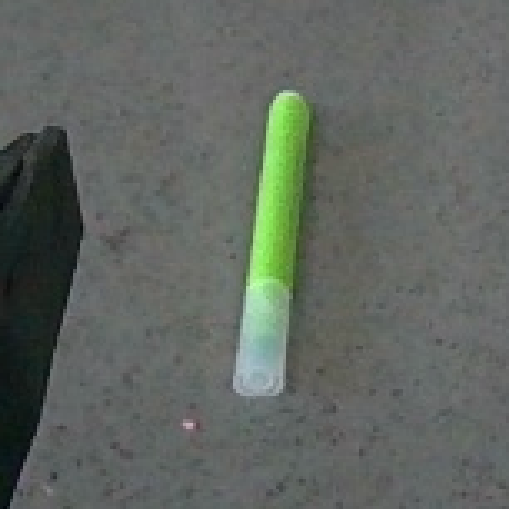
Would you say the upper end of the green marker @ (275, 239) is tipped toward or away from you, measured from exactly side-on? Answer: Away from me
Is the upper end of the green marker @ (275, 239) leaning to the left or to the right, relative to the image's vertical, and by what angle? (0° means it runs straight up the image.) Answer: To the right by 7°
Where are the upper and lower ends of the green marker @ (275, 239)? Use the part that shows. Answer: (292, 91) and (257, 395)
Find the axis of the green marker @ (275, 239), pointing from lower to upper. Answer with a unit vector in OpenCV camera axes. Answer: x=0.09, y=-0.74, z=0.67
